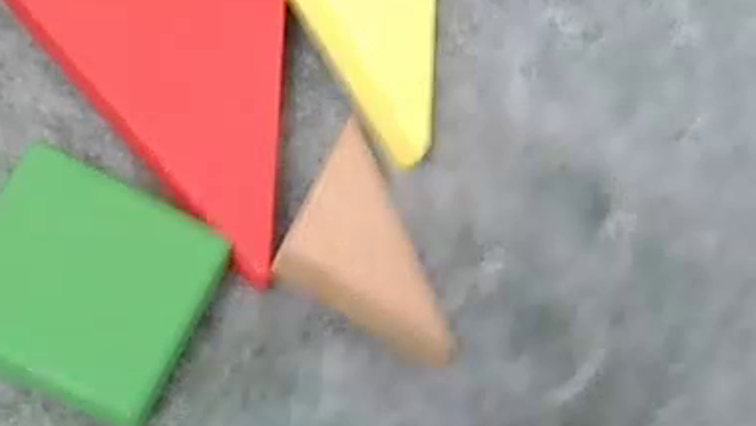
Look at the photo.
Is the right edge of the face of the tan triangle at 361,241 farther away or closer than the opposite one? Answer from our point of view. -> farther away
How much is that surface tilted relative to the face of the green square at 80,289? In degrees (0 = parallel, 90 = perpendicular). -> 11°
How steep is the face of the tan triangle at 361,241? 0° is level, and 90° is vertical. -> 13°
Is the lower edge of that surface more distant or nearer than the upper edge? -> nearer
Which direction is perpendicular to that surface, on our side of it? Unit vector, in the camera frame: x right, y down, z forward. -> (0.39, -0.52, -0.76)
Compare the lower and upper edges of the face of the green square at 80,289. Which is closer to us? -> lower
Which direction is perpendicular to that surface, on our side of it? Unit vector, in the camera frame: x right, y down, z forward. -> (0.24, -0.45, -0.86)
